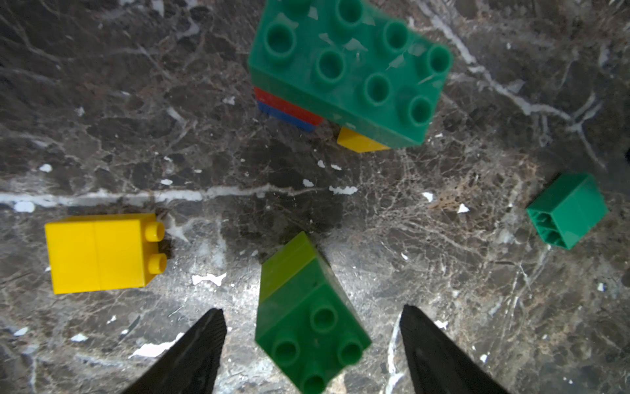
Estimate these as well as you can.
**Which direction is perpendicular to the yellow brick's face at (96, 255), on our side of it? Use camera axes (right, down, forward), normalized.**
(0.18, 0.13, -0.98)

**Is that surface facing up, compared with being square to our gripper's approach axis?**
Yes

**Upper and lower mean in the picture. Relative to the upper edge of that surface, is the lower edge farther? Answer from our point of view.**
Yes

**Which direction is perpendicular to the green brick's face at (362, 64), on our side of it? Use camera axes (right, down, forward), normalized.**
(0.14, 0.21, -0.97)

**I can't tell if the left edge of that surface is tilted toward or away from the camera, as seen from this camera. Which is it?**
Toward the camera

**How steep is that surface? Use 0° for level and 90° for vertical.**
5°

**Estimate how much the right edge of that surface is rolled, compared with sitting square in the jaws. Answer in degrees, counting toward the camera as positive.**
-7

